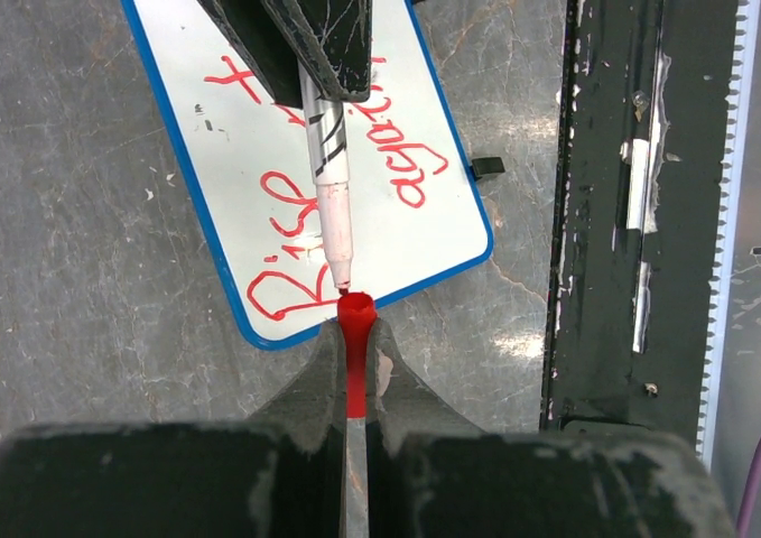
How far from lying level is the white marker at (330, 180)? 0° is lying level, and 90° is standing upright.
16 degrees
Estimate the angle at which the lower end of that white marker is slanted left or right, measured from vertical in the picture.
7 degrees right
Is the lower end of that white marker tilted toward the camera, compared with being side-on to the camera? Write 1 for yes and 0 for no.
0
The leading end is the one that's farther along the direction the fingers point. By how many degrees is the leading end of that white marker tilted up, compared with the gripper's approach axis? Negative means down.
59
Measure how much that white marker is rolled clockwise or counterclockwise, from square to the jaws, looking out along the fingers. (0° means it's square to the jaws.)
6 degrees counterclockwise
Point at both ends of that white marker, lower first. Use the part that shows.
(343, 290) and (316, 62)
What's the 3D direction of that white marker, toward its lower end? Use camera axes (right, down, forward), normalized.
[0.08, 0.94, 0.33]
